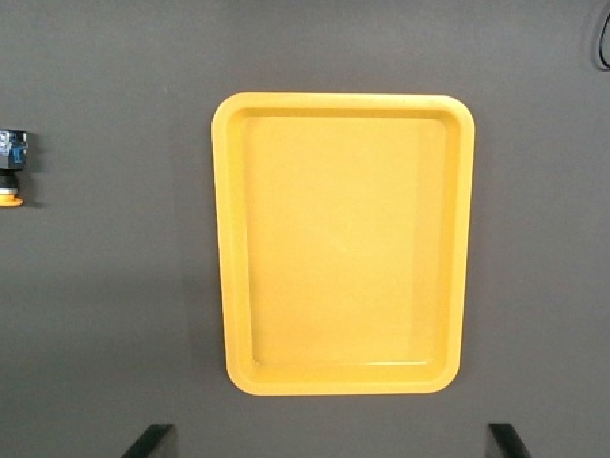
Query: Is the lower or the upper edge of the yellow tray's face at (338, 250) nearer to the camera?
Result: Upper.
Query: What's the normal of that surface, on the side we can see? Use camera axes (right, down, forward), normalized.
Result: [-0.03, 0.21, -0.98]
